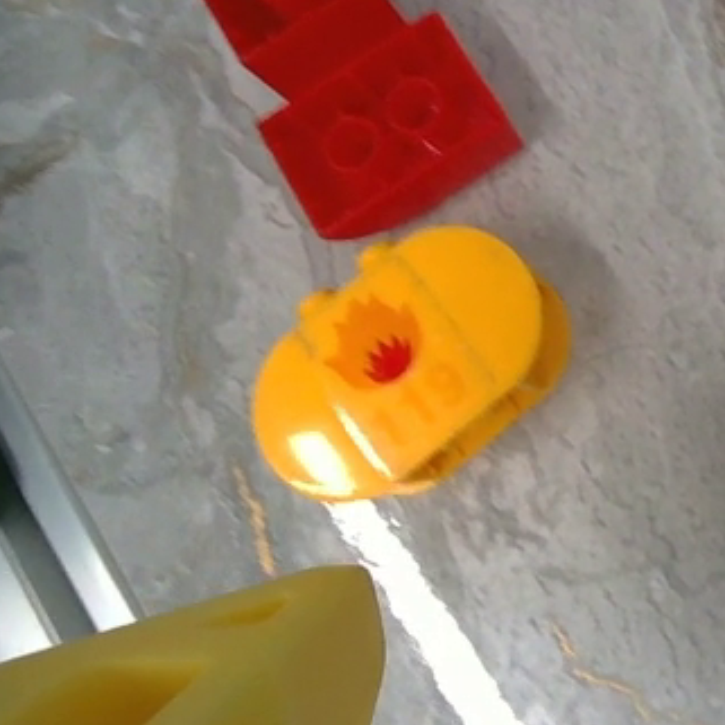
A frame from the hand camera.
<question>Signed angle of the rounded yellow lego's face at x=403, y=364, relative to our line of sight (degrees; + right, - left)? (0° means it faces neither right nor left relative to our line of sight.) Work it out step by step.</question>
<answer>Normal (right, down, forward): [-0.36, -0.10, -0.93]
Result: -19</answer>
